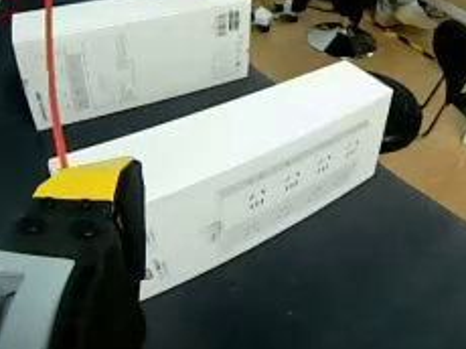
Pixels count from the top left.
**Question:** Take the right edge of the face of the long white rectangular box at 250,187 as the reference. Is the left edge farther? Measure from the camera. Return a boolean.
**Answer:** false

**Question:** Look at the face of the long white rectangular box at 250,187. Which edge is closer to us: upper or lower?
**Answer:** upper

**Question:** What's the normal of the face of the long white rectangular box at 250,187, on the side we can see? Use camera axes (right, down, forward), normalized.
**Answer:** (0.53, 0.61, -0.60)

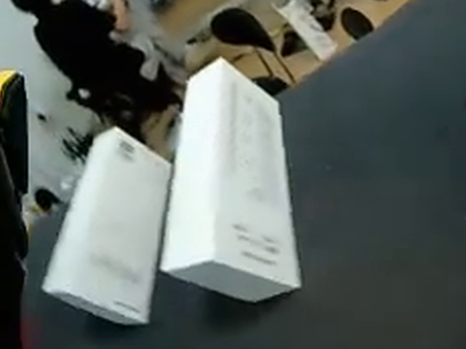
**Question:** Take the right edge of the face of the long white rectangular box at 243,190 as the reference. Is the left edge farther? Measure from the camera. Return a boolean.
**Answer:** false

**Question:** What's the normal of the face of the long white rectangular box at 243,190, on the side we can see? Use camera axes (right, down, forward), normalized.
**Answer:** (0.71, -0.40, -0.58)

